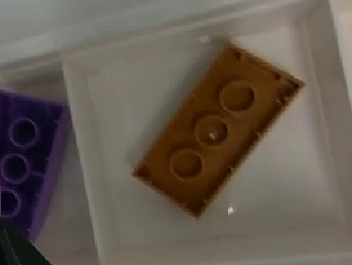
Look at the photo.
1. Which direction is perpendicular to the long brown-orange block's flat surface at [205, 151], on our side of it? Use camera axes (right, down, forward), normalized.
[0.00, -0.06, -1.00]
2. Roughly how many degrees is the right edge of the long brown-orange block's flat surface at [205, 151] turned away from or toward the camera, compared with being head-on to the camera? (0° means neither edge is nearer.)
3 deg away from the camera
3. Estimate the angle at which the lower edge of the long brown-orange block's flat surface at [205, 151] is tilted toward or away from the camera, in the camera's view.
2 deg toward the camera
